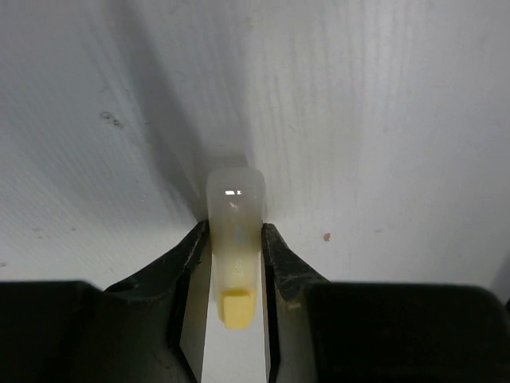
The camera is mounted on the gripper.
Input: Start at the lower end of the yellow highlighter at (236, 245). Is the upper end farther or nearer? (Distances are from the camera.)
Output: nearer
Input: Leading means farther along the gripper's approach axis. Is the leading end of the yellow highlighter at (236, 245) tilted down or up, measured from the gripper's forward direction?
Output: up
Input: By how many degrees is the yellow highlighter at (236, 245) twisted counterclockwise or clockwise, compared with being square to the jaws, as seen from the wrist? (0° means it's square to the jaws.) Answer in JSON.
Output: {"direction": "none", "degrees": 0}
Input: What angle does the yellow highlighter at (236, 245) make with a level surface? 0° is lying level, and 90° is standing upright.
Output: 13 degrees
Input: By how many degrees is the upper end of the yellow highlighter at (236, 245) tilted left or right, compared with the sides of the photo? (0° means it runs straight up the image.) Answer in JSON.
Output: {"direction": "left", "degrees": 2}
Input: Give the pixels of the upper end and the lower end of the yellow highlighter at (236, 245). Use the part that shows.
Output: (234, 168) and (238, 329)
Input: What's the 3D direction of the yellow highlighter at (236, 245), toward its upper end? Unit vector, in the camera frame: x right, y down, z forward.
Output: [0.01, -0.87, -0.48]
